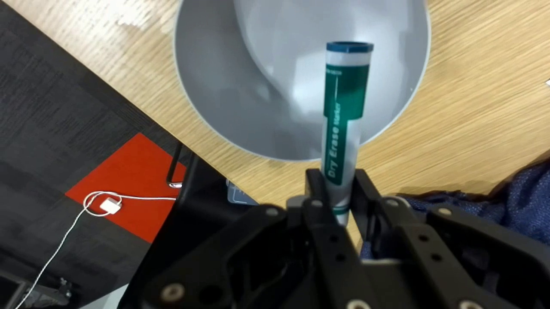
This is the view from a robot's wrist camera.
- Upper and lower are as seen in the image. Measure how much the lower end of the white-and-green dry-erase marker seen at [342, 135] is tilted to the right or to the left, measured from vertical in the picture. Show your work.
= Ends: lower [336, 224]; upper [349, 41]
Result: 4 degrees to the left
